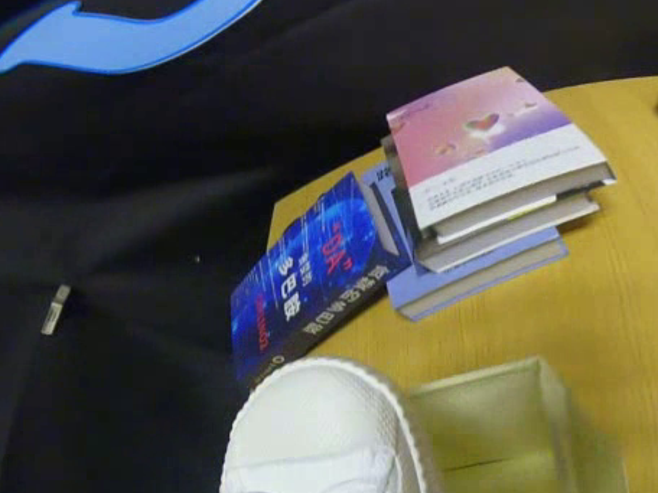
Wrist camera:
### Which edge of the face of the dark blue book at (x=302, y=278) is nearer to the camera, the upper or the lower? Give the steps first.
Normal (right, down, forward): [-0.80, -0.38, -0.47]
Result: Lower.

